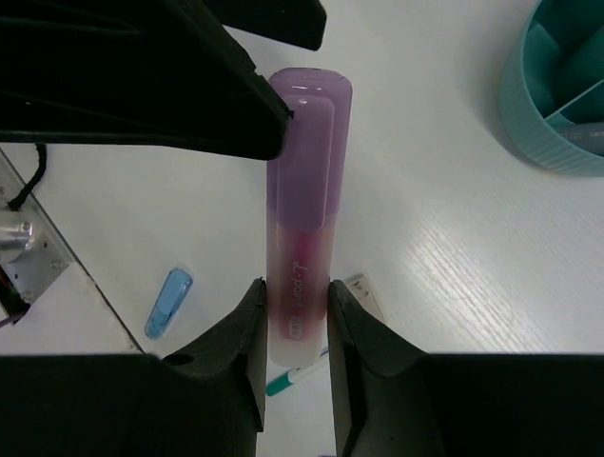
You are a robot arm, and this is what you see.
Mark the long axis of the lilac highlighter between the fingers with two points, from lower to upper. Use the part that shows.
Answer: 285,370 and 320,68
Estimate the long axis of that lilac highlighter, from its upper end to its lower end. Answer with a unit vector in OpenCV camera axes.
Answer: x=-0.10, y=0.83, z=0.55
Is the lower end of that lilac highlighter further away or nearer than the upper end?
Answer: Further away.
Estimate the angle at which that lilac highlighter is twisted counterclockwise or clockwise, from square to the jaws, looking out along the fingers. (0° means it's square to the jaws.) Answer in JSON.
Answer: {"direction": "CW", "degrees": 6}
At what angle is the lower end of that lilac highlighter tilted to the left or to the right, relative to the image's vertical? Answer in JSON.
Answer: {"direction": "left", "degrees": 7}
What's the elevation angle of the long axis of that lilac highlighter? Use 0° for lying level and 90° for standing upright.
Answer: 32 degrees.
